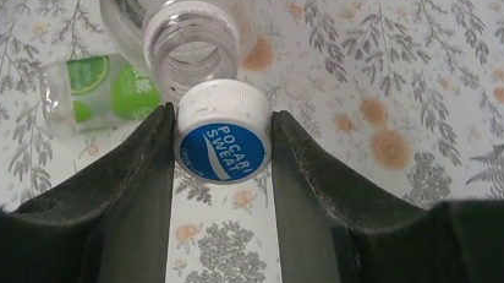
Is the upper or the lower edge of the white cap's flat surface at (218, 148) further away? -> lower
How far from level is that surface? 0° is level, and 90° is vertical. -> 63°
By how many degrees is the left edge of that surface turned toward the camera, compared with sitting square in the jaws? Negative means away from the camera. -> -2
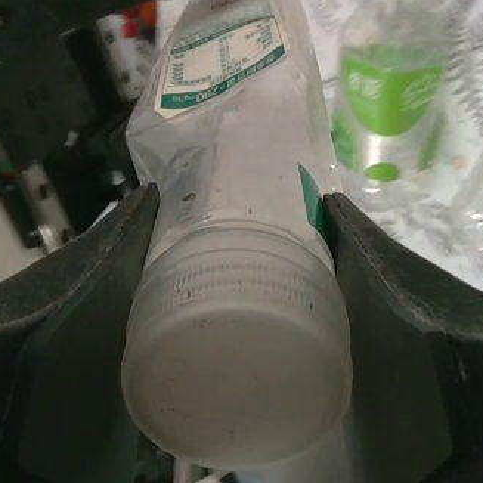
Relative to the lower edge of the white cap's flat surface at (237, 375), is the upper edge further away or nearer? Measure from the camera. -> nearer
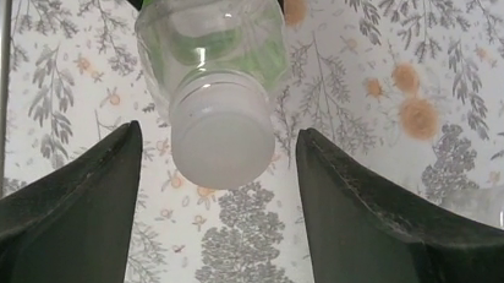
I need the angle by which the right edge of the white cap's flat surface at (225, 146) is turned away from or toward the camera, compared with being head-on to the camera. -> 3° away
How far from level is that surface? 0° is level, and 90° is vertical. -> 45°
